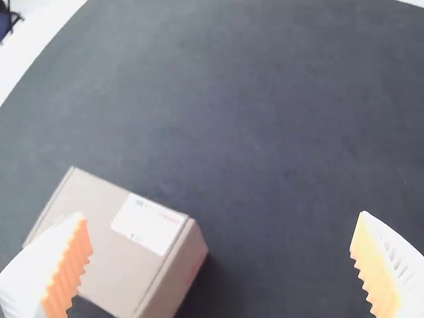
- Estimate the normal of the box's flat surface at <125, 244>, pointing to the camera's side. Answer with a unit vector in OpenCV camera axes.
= [-0.15, -0.57, -0.81]
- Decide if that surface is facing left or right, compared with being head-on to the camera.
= Left
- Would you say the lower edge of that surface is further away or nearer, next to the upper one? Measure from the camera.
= Nearer
